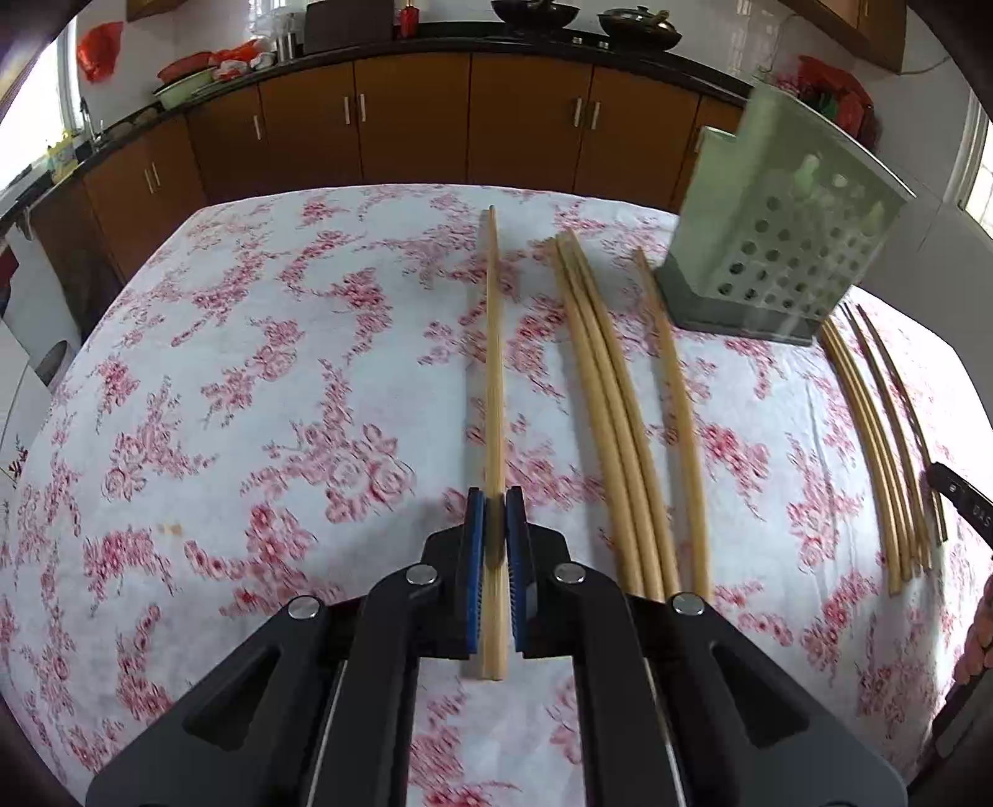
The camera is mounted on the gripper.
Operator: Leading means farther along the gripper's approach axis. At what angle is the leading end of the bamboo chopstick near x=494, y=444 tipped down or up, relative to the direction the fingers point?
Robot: 39 deg up
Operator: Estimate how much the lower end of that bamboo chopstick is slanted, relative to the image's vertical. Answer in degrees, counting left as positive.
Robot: -1
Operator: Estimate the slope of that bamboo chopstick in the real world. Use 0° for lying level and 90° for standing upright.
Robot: 1 deg
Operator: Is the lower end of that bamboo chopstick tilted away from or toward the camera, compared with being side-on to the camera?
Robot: Toward
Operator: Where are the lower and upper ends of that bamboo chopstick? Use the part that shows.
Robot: x=497, y=680 and x=492, y=206
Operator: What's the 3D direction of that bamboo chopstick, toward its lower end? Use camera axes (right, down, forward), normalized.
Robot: [0.01, 0.81, -0.58]
